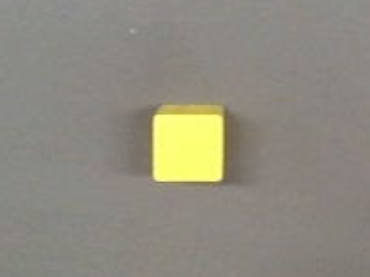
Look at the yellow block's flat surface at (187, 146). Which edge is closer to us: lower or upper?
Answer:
Upper.
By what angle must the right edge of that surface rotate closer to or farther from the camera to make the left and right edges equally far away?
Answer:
Turn it 4° farther from the camera.
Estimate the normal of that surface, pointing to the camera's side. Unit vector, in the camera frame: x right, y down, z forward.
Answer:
x=-0.07, y=0.22, z=-0.97
